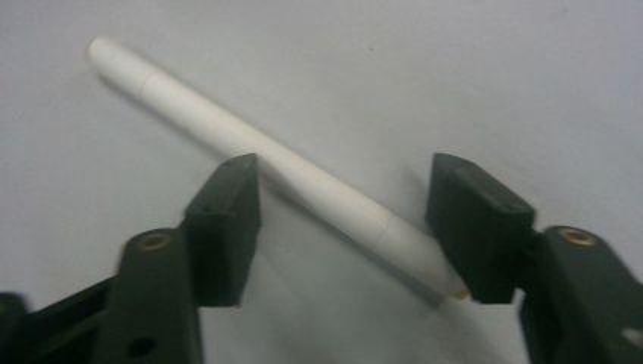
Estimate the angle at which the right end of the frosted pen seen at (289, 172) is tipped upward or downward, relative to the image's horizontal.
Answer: 32 degrees down
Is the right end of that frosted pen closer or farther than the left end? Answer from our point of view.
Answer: closer
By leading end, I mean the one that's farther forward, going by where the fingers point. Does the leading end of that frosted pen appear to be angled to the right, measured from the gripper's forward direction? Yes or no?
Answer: no
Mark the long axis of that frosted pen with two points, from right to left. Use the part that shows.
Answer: (468, 284) and (88, 46)
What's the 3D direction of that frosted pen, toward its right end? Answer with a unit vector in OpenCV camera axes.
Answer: x=0.84, y=0.52, z=-0.15
